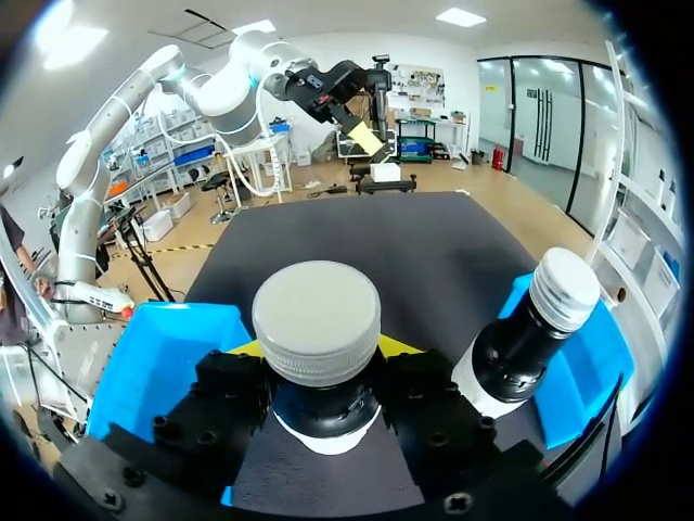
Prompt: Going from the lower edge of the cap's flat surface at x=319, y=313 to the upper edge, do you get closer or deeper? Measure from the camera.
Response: deeper

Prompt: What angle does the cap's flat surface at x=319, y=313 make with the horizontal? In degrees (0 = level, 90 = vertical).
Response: 9°

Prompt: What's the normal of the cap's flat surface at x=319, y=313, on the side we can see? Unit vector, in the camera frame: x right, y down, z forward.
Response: x=0.00, y=-0.67, z=-0.74

